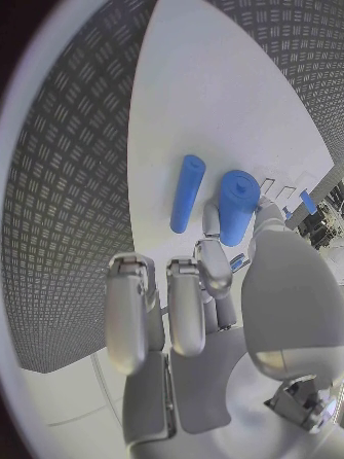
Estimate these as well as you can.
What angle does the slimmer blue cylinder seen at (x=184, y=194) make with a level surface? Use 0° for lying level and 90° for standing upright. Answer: 1 degree
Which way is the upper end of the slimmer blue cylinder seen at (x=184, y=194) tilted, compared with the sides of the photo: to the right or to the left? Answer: Right
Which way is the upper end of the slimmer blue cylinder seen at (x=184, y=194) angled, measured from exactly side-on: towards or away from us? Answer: Towards
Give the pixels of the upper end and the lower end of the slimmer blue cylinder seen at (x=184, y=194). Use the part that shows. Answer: (x=196, y=156) and (x=175, y=232)
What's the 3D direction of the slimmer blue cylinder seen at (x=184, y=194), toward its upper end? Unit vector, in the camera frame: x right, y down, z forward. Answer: x=0.15, y=-0.63, z=-0.76
